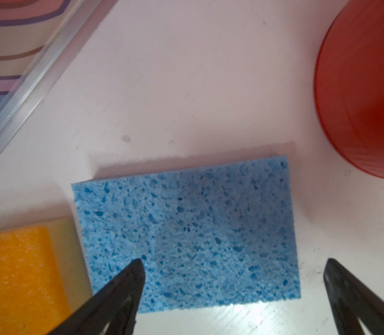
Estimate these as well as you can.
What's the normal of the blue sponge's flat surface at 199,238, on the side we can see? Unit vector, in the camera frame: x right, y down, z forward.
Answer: (-0.25, 0.15, -0.96)
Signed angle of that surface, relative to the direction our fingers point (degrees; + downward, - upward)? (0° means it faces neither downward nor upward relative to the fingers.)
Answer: -19
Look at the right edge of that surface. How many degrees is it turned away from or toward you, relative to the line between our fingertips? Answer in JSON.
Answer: {"direction": "toward", "degrees": 3}
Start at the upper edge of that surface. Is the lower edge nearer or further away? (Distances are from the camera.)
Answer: further away
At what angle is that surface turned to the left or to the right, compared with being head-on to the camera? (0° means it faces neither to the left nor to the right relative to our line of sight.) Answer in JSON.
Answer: {"direction": "left", "degrees": 13}
